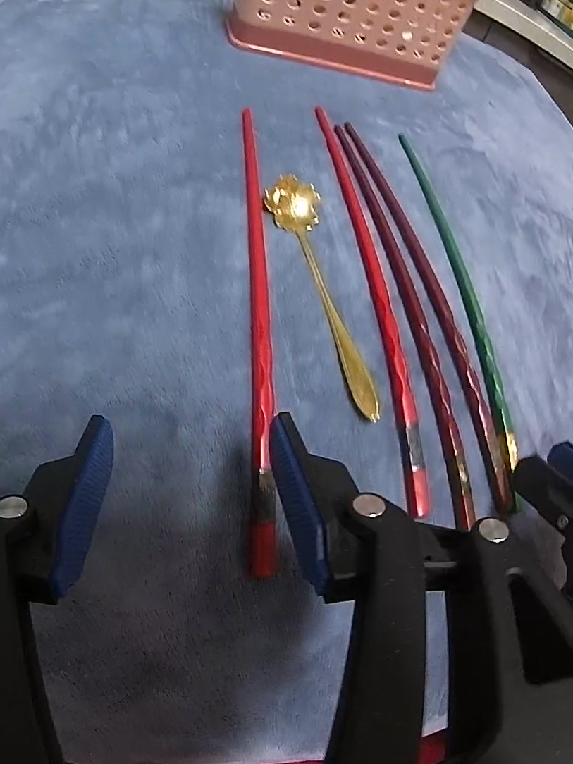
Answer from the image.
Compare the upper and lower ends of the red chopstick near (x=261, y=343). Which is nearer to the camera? Lower
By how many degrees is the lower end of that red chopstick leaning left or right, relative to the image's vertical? 2° right
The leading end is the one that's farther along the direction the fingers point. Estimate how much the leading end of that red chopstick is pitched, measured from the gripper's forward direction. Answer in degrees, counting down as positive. -47
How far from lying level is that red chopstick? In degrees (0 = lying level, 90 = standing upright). 0°
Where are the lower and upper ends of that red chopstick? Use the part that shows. (x=260, y=578) and (x=247, y=108)
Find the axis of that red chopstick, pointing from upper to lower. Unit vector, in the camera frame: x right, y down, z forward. x=0.04, y=0.95, z=-0.31
